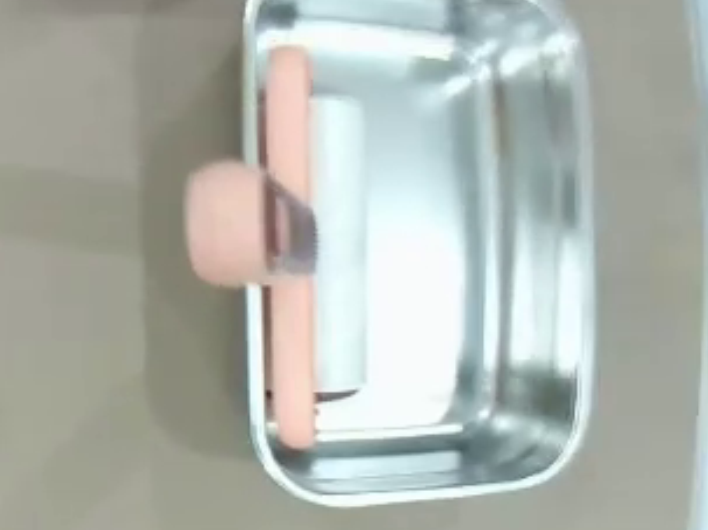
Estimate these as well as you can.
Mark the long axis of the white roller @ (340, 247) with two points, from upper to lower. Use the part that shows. (335, 96) and (341, 398)
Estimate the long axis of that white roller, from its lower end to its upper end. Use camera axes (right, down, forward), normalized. (-0.01, -1.00, 0.03)
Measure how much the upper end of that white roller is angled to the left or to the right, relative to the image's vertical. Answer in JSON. {"direction": "left", "degrees": 1}
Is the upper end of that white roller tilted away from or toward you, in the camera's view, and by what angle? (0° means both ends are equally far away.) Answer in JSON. {"direction": "away", "degrees": 3}
